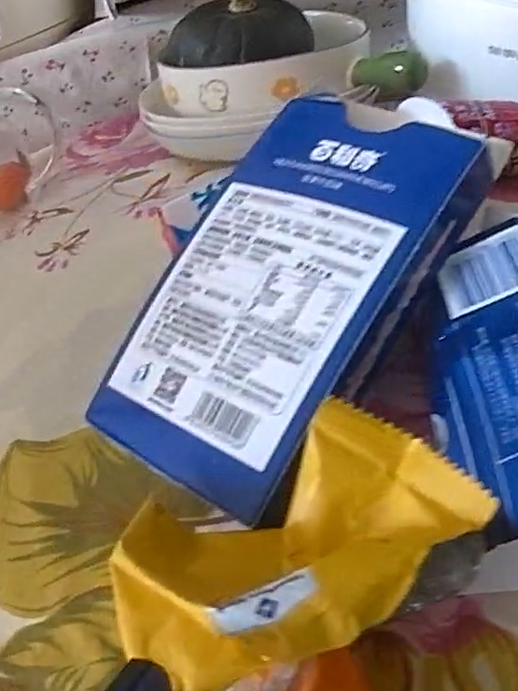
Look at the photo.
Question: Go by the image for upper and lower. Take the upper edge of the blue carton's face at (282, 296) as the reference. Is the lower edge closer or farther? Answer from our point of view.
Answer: Closer.

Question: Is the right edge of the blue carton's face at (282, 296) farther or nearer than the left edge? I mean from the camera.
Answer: Nearer.

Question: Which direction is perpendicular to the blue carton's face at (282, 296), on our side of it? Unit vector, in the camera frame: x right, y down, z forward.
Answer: [-0.42, -0.40, -0.81]

